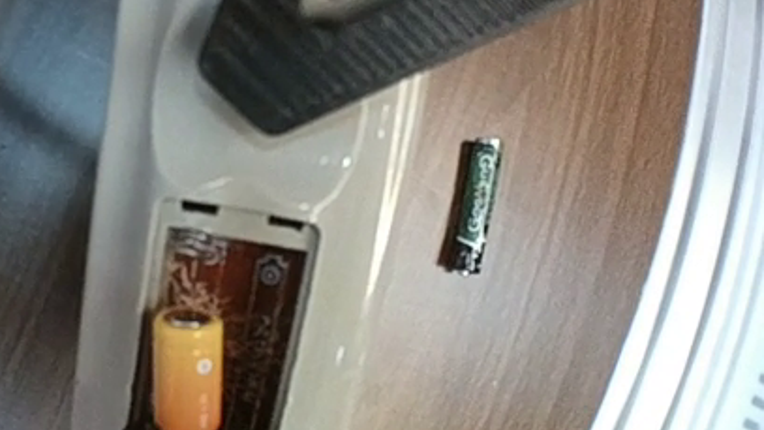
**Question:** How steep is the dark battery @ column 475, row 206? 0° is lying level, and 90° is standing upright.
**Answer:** 1 degree

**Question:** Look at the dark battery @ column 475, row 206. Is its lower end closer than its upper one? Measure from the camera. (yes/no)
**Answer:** yes

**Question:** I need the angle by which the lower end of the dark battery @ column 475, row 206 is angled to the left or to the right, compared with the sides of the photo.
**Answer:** 10 degrees left

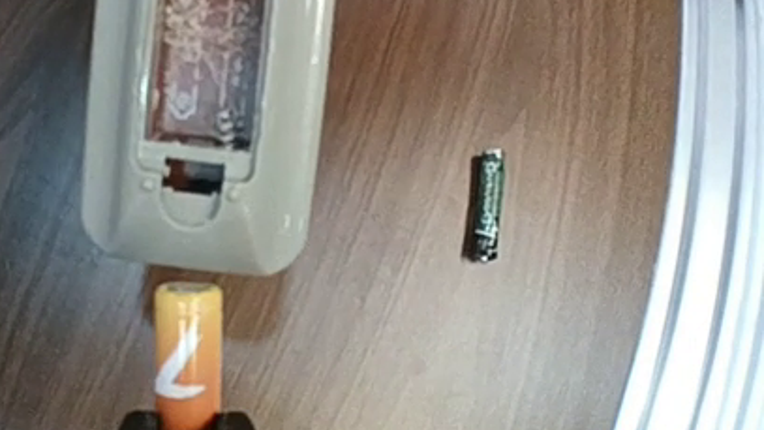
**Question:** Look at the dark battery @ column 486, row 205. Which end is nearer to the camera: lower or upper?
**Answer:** lower

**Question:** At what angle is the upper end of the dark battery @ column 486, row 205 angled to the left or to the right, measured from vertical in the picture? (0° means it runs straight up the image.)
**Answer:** 4 degrees right

